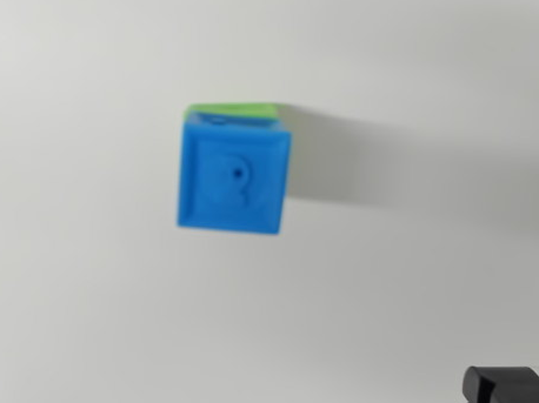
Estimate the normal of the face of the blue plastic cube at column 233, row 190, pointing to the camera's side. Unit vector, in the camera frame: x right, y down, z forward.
[0.08, 0.20, -0.98]

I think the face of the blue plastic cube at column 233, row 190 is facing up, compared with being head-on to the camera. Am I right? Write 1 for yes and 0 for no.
0

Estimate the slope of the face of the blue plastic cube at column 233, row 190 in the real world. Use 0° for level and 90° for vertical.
3 deg

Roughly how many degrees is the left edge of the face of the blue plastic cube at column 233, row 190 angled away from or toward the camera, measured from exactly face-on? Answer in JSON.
{"direction": "toward", "degrees": 1}

